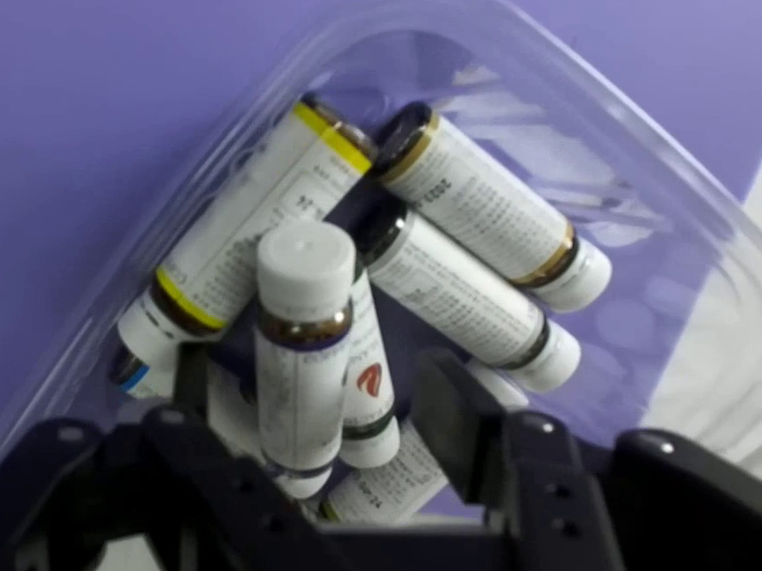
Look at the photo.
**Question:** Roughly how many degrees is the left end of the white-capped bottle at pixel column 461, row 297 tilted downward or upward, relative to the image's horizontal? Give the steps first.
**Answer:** Ends: left column 367, row 221; right column 565, row 381
Result: 39 degrees up

